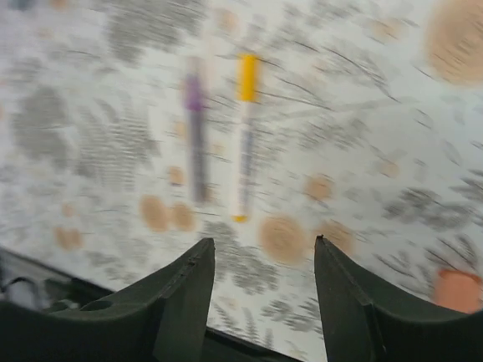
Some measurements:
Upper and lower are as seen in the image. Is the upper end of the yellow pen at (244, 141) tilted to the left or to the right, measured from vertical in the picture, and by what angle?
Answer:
Right by 4 degrees
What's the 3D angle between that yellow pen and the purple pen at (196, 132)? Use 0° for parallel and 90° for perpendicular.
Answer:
6 degrees
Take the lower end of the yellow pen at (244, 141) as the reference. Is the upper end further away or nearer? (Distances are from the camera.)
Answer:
Nearer
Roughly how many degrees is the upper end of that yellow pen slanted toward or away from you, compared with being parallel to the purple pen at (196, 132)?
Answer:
Toward by 5 degrees
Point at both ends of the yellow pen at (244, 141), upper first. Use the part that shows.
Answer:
(249, 54) and (238, 222)
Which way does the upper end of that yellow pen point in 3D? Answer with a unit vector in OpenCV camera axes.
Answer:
(0.06, -0.93, -0.35)
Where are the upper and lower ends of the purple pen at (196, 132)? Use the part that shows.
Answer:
(192, 57) and (199, 202)
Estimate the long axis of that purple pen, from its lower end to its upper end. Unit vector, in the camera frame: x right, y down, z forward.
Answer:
(-0.01, -0.96, -0.27)
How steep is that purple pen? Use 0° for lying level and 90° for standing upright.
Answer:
1 degree
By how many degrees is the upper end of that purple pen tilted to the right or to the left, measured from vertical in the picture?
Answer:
Left by 3 degrees
